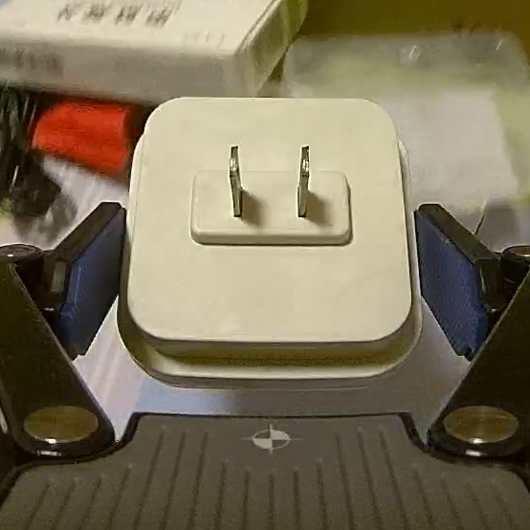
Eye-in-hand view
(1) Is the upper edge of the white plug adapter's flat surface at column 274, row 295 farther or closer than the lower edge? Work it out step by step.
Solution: Normal (right, down, forward): x=-0.02, y=-0.37, z=-0.93
Result: farther
